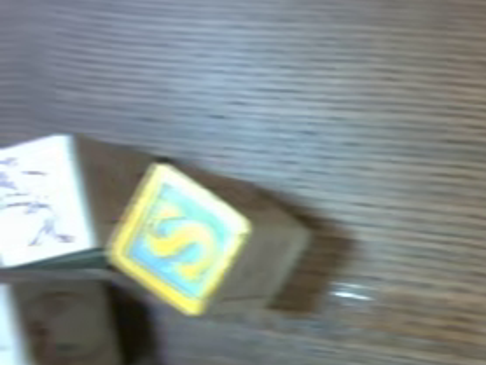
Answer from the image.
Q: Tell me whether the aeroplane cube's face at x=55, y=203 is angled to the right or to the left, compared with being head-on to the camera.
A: To the left
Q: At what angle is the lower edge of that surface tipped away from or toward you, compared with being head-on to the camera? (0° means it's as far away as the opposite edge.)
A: 5° toward me
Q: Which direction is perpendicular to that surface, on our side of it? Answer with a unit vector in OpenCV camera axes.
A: [-0.56, -0.11, -0.82]
